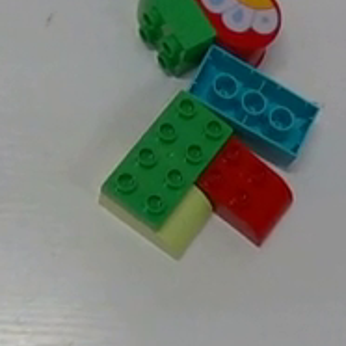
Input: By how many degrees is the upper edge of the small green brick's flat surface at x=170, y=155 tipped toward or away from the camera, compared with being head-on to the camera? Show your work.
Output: Normal (right, down, forward): [0.17, -0.28, -0.94]
Result: Away from the camera by 18°.
